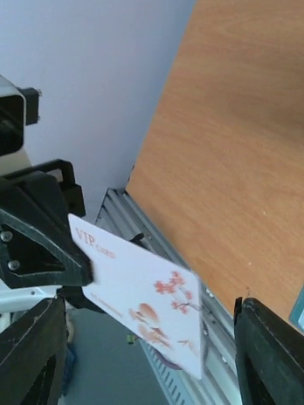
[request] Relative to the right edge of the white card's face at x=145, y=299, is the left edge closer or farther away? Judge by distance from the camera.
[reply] Farther away.
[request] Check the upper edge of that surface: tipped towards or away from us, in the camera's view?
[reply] Towards.
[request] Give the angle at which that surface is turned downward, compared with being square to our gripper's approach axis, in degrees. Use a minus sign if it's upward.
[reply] 1
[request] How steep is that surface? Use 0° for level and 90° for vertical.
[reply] 33 degrees.
